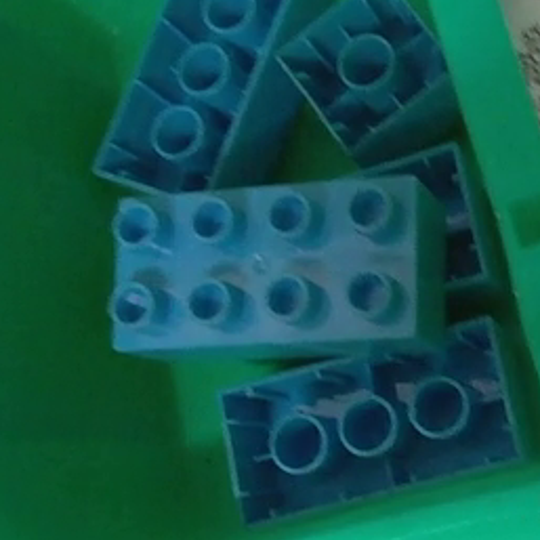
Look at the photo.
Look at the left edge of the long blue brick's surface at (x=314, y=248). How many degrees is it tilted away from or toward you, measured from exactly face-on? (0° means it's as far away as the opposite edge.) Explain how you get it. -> Normal (right, down, forward): x=-0.46, y=-0.20, z=-0.87
Result: 25 deg away
